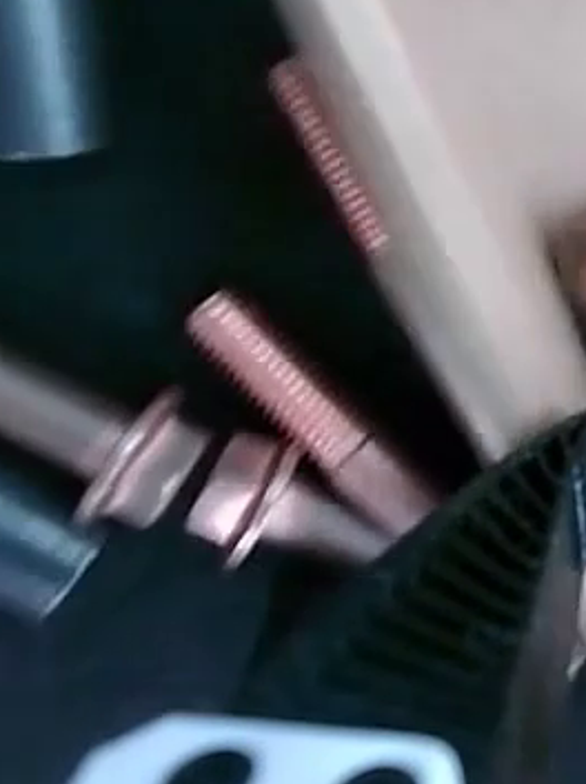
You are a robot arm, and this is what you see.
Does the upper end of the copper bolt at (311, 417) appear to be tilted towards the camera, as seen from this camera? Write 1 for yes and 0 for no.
1
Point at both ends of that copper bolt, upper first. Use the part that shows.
(202, 305) and (416, 524)
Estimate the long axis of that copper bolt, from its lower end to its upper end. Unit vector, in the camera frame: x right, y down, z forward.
[-0.67, -0.73, -0.16]
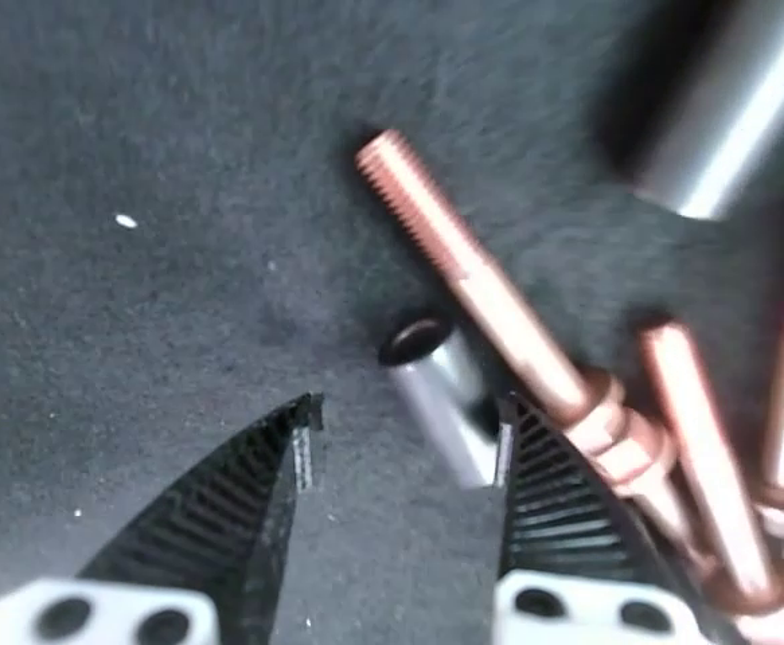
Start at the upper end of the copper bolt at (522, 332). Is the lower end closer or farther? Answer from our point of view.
farther
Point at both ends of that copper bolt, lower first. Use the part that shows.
(707, 551) and (365, 147)
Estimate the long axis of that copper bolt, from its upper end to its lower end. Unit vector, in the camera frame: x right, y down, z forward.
[0.64, 0.70, 0.32]
